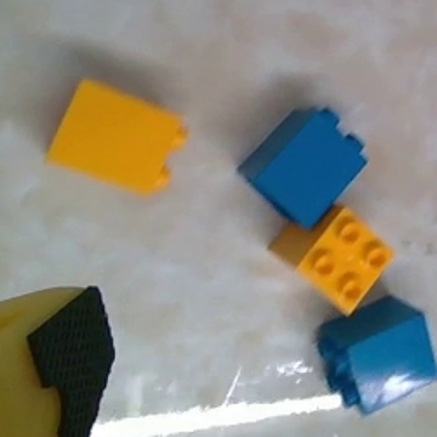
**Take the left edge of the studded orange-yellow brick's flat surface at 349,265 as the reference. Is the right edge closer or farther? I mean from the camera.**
farther

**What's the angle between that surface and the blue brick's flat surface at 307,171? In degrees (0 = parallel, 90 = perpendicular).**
0 degrees

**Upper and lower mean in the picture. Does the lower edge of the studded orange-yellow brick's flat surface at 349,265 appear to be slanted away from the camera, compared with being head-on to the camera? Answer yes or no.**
yes

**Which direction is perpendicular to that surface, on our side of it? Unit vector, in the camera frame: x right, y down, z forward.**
x=0.21, y=0.15, z=-0.97

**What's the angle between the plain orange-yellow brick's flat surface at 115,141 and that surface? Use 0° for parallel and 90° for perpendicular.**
1 degree

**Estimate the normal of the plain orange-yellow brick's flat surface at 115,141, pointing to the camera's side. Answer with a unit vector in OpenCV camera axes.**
x=0.20, y=0.15, z=-0.97

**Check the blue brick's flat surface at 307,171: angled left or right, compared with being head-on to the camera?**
right

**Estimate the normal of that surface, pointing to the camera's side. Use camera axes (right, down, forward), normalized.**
x=0.20, y=0.15, z=-0.97

